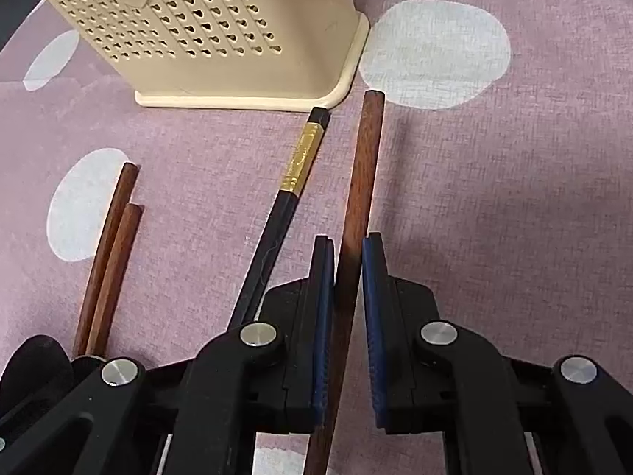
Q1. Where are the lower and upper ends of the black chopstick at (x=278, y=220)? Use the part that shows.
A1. (x=236, y=332) and (x=322, y=108)

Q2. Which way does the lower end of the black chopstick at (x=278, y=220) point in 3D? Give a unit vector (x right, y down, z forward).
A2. [-0.32, 0.92, -0.23]

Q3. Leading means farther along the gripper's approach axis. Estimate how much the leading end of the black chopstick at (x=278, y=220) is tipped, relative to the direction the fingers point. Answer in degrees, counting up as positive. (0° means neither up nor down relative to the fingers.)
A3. 47

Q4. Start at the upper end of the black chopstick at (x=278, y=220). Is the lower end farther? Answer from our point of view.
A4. No

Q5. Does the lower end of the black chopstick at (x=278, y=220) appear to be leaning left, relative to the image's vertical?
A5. Yes

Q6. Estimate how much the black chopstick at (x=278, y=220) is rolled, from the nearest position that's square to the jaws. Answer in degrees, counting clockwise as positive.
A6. 23

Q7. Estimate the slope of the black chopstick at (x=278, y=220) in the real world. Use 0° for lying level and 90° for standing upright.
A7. 2°

